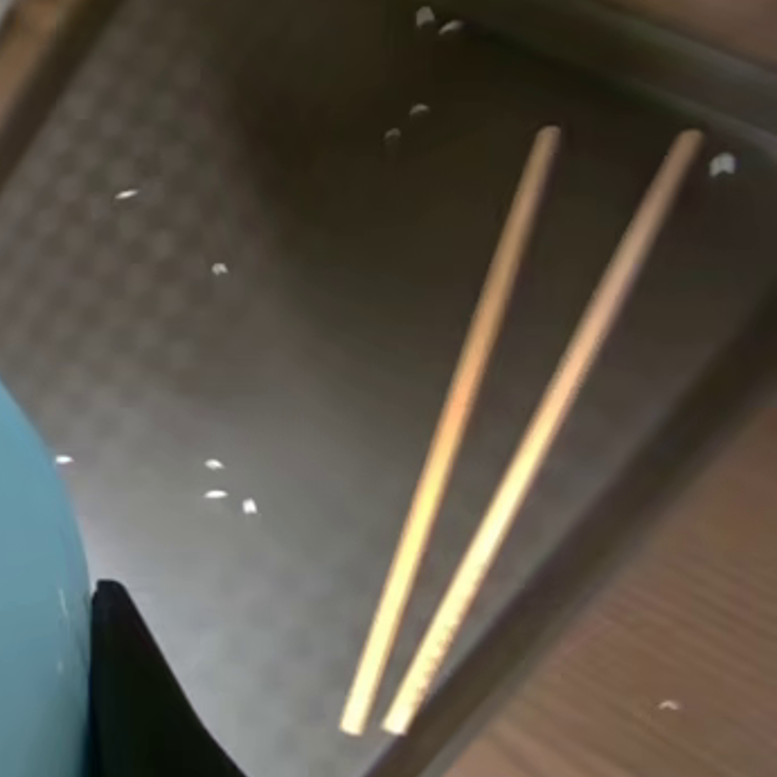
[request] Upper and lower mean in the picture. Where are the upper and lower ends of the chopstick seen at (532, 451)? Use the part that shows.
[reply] (693, 131) and (390, 732)
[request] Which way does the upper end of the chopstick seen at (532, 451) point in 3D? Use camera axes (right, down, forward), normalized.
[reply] x=0.40, y=-0.91, z=0.07
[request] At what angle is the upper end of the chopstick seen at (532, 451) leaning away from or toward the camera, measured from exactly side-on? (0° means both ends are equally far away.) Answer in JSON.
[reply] {"direction": "away", "degrees": 4}
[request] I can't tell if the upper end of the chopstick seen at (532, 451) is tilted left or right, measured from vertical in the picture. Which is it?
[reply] Right
